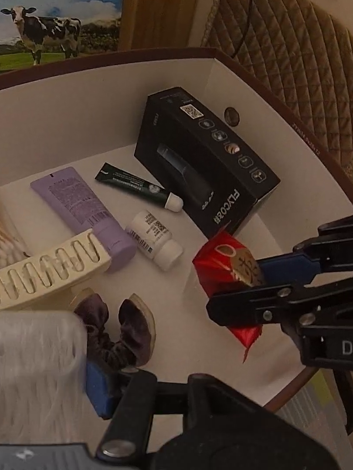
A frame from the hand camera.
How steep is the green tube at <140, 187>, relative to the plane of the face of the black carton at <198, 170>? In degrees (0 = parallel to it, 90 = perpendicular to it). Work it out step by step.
Ends: right <182, 207>; left <97, 169>
Axis, left to right (right, down, forward): x=0.90, y=0.43, z=0.03
Other normal: x=-0.70, y=0.41, z=-0.58
Result: 28°
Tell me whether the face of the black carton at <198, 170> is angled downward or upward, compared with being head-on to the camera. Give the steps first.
Normal (right, down, forward): x=-0.70, y=0.41, z=-0.58
Result: downward
